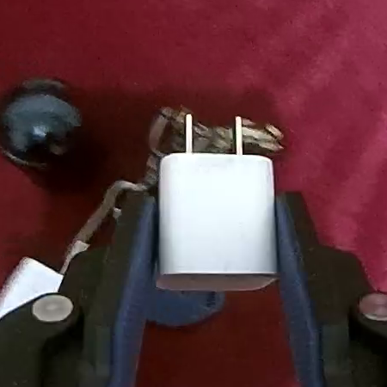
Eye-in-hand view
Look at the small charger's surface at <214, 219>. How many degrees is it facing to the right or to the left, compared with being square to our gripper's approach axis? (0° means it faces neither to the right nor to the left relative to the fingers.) 5° right
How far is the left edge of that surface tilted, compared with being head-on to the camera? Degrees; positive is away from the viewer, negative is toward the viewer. -4
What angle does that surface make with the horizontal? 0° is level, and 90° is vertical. 5°
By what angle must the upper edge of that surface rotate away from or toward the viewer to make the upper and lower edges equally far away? Turn it 8° toward the viewer
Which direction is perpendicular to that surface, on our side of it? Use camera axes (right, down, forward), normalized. (0.03, -0.18, -0.98)
